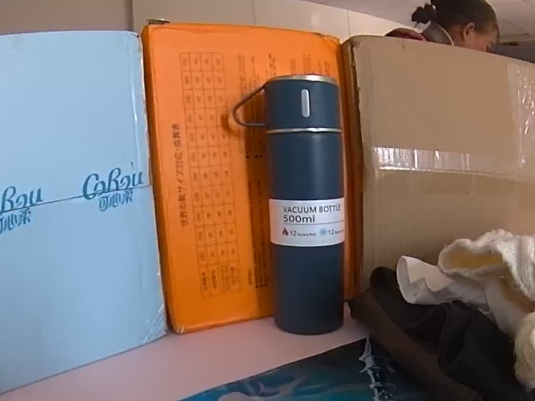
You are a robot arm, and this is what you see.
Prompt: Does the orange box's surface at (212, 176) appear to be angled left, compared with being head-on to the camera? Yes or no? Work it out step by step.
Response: Normal (right, down, forward): (0.45, 0.02, -0.89)
Result: No

